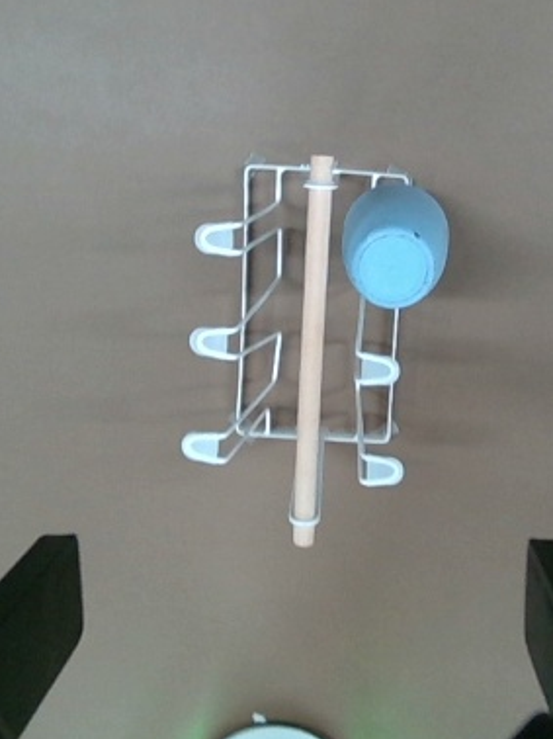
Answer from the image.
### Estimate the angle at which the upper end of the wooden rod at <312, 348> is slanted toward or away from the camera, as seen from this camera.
Toward by 15°.

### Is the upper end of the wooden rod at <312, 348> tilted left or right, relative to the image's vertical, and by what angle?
Right by 3°.

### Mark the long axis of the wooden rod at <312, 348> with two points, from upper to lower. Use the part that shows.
<321, 155> and <303, 546>

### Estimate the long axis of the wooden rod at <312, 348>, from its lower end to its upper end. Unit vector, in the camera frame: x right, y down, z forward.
(0.03, -0.96, -0.28)

